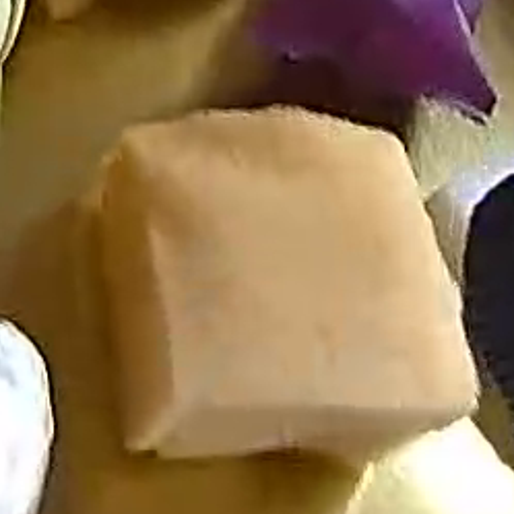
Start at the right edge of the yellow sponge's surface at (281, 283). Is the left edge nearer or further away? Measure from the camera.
nearer

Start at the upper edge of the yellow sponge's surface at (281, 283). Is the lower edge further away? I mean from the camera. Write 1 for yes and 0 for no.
0

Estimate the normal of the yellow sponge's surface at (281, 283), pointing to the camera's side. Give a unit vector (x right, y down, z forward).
x=0.24, y=-0.52, z=-0.82

